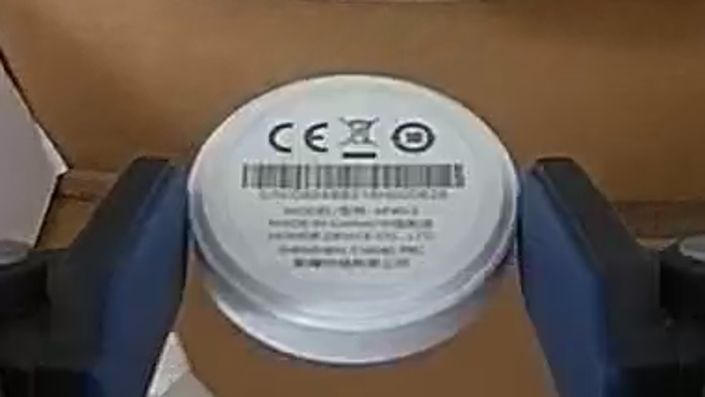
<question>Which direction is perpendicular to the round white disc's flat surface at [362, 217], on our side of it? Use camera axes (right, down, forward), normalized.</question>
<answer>x=-0.02, y=-0.65, z=-0.76</answer>
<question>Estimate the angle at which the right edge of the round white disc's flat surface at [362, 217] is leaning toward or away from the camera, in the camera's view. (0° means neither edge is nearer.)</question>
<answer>1 degree toward.</answer>
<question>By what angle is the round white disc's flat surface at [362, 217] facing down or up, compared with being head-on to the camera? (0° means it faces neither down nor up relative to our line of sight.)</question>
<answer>39 degrees up.</answer>
